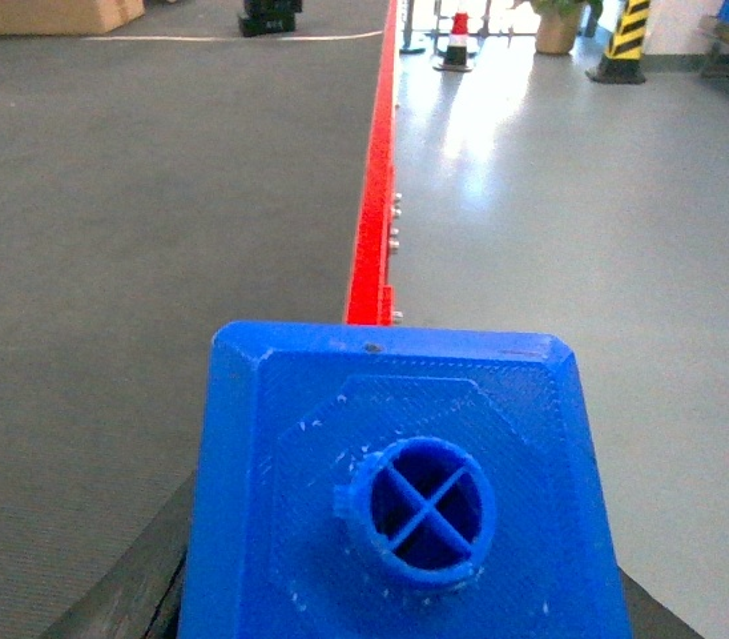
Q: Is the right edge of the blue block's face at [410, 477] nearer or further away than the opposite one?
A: further away
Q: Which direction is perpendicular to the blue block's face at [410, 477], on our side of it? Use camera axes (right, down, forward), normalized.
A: (0.17, -0.28, -0.94)
